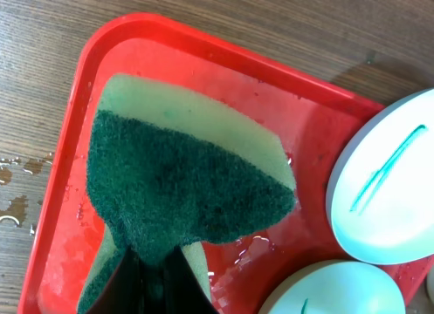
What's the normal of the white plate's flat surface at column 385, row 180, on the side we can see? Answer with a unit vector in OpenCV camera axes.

(0.36, 0.38, -0.85)

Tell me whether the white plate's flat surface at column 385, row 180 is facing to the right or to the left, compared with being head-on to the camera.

to the right

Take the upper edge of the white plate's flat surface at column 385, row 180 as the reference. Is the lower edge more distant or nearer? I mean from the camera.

more distant

